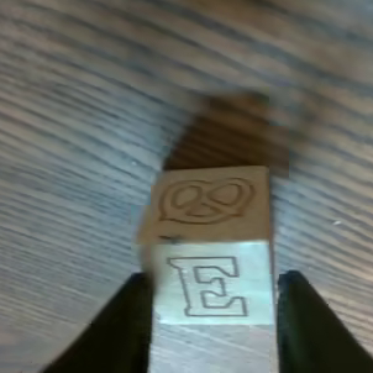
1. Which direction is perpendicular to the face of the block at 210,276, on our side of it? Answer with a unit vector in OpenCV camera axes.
(-0.14, 0.53, -0.84)
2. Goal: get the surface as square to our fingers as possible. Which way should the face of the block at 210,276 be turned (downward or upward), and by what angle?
Turn it 1° upward
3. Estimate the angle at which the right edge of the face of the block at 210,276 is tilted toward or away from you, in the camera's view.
7° toward me
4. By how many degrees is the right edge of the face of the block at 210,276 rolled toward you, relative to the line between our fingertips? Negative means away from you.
5
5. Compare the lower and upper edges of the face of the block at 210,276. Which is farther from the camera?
The lower edge
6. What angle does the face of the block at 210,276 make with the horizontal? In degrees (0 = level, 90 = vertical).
4°
